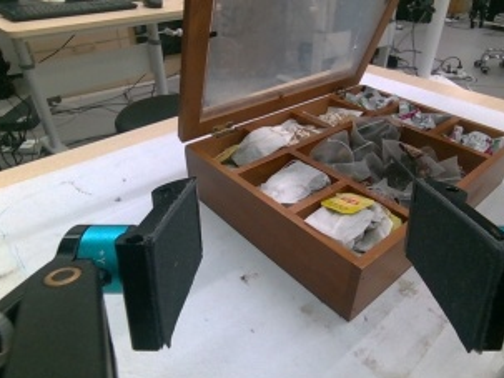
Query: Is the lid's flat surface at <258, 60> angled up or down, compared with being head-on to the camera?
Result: Down.
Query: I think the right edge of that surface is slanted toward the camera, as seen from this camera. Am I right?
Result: No.
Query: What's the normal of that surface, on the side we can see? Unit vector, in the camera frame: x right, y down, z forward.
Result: (0.63, 0.63, -0.46)
